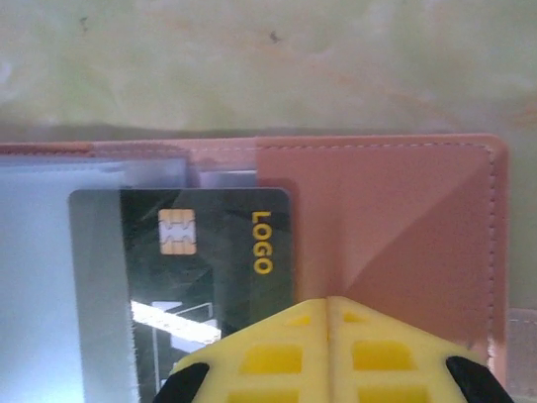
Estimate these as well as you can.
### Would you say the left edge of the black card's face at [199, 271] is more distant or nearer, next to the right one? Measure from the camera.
more distant

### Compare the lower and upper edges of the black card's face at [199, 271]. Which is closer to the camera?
the upper edge

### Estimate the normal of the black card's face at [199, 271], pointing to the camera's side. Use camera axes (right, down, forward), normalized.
[-0.26, 0.16, -0.95]

